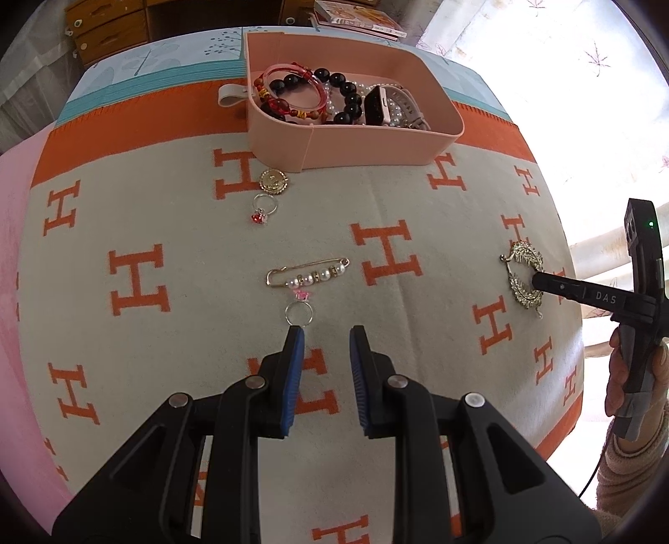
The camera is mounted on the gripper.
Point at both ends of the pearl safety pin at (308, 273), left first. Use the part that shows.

(266, 283) and (350, 263)

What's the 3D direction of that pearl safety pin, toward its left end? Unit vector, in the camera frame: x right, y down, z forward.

x=-0.93, y=0.23, z=-0.27

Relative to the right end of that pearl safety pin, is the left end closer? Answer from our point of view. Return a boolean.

true

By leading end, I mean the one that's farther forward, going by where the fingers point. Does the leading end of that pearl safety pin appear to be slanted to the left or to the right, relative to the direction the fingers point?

right

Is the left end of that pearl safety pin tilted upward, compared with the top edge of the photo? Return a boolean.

false

